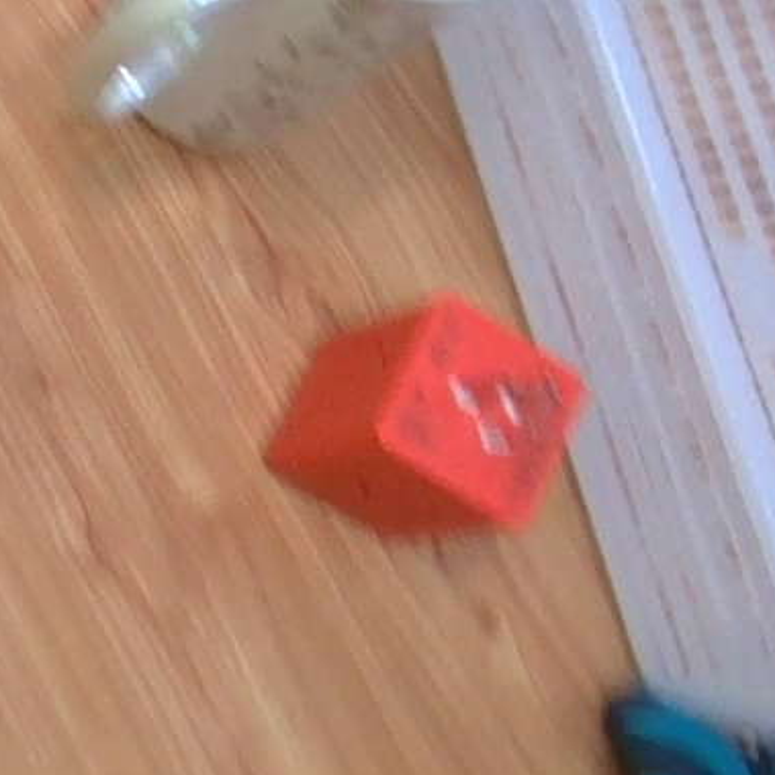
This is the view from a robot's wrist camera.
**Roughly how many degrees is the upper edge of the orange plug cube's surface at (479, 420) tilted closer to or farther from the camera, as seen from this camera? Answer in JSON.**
{"direction": "farther", "degrees": 13}

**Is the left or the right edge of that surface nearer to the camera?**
left

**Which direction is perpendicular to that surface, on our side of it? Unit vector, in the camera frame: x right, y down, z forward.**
(0.60, -0.19, -0.78)

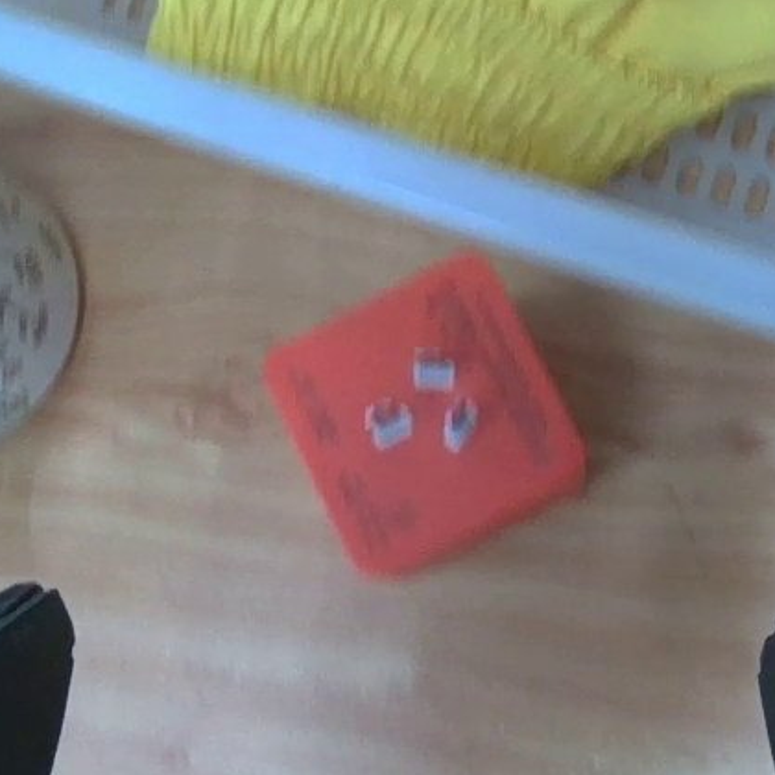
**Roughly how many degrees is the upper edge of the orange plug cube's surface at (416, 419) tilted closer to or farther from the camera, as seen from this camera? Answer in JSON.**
{"direction": "farther", "degrees": 7}

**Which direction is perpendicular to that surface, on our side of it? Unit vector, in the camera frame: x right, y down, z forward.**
(-0.16, -0.15, -0.98)

